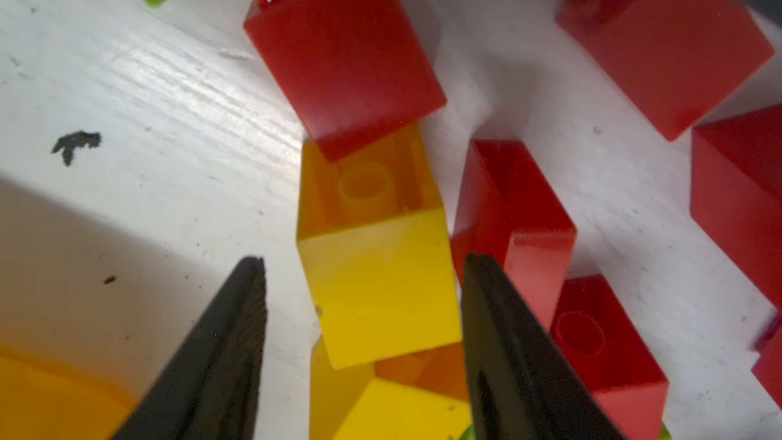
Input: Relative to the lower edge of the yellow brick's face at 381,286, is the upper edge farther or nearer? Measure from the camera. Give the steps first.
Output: Normal (right, down, forward): (0.11, 0.66, -0.75)
Result: Nearer.
